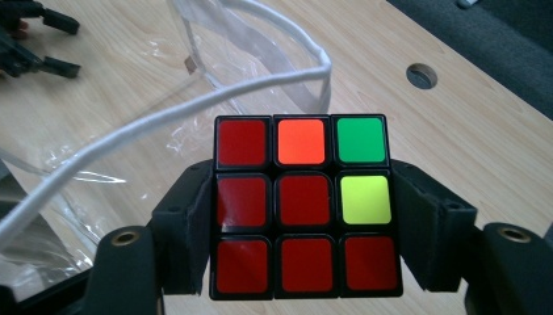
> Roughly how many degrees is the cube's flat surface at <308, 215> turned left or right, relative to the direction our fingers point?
Left by 2 degrees.
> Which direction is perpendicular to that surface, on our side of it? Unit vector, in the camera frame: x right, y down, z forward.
[-0.01, -0.25, -0.97]
